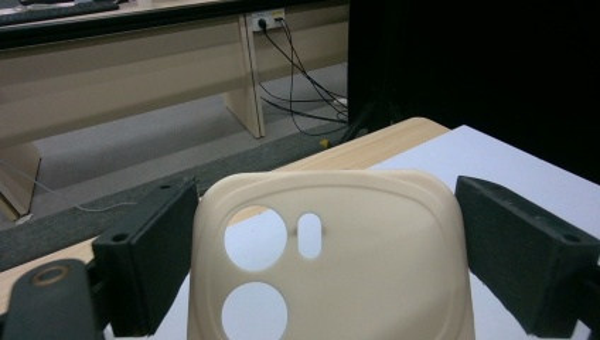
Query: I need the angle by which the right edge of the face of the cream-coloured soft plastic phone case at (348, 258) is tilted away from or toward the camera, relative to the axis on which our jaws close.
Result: toward by 1 deg
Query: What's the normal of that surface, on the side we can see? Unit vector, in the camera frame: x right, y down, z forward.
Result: (-0.02, -0.05, -1.00)
